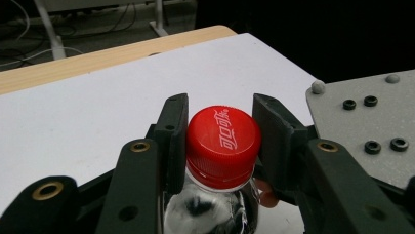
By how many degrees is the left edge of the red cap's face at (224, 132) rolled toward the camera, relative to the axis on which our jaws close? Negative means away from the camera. 5
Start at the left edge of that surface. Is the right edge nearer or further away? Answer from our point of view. further away
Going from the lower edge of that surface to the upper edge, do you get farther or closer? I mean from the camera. farther
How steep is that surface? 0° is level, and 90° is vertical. 5 degrees
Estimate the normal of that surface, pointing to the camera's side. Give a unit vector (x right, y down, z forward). x=0.10, y=-0.72, z=-0.68
